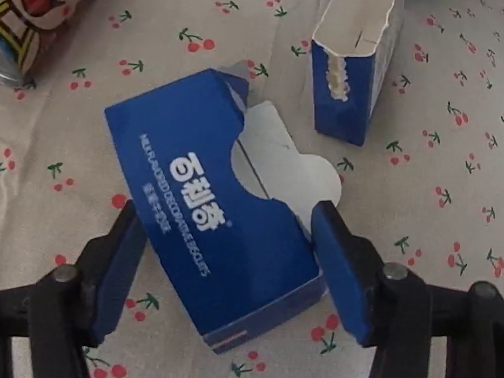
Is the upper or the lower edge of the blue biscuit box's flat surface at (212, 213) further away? upper
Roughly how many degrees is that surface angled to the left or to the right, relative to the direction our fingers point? right by 1°
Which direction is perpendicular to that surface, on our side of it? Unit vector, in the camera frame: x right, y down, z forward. x=0.09, y=-0.25, z=-0.96
